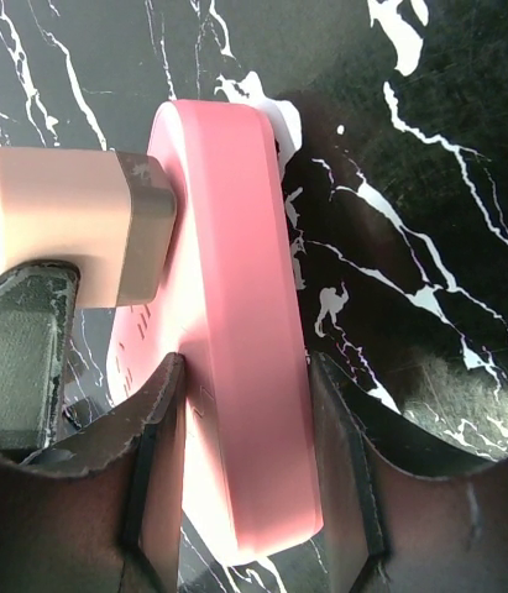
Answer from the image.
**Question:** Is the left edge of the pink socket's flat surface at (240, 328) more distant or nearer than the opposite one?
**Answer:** nearer

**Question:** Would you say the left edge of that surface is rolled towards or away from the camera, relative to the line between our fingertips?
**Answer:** towards the camera

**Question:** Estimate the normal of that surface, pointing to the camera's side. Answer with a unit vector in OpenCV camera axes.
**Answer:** x=0.26, y=-0.03, z=-0.97

